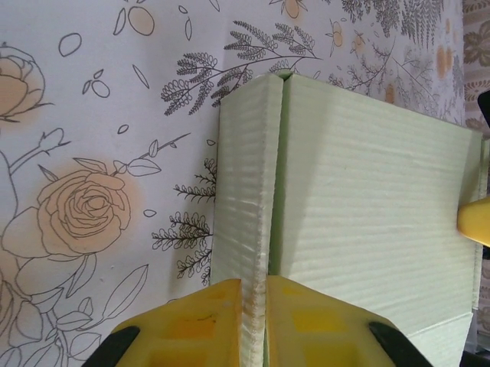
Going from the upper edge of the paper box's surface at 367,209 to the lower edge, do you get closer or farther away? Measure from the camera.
Farther away

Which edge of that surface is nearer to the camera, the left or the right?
Left

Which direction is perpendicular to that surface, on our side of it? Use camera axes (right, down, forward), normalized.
[0.50, 0.07, -0.87]

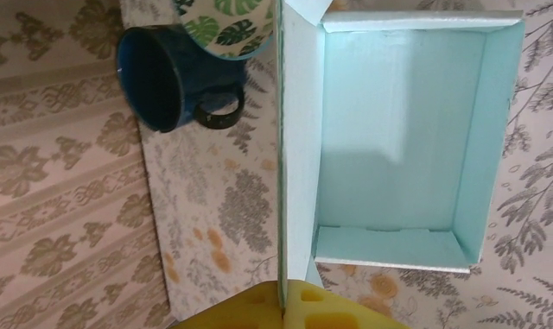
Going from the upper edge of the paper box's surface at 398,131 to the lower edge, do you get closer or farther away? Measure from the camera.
Farther away

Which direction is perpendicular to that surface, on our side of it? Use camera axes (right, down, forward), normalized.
[-0.23, 0.26, -0.94]

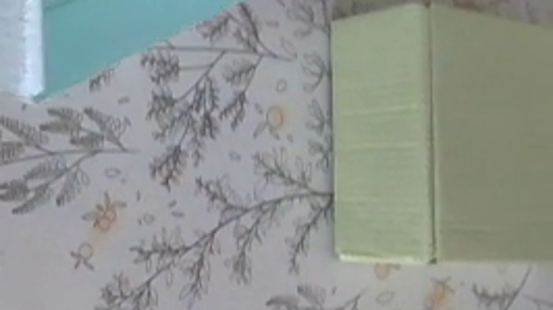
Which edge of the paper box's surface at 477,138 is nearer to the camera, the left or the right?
Left

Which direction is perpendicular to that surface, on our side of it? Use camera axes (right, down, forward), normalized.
[0.75, -0.04, -0.66]

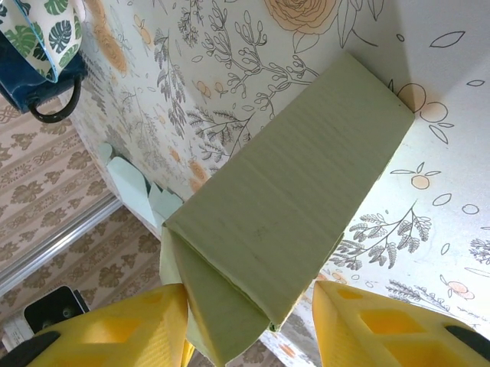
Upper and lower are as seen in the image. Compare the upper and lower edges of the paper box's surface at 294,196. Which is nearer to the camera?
Lower

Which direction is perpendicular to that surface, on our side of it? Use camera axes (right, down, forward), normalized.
[0.18, -0.32, -0.93]

